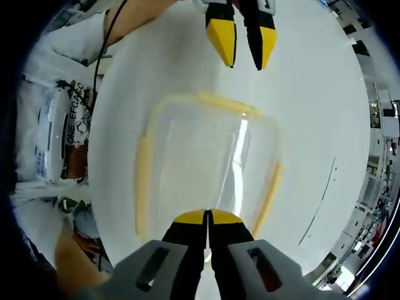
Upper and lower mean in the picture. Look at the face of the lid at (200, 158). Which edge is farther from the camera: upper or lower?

the lower edge

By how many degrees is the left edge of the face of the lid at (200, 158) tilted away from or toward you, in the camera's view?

toward me by 5°

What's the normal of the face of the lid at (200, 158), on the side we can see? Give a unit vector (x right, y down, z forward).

x=0.07, y=0.11, z=-0.99

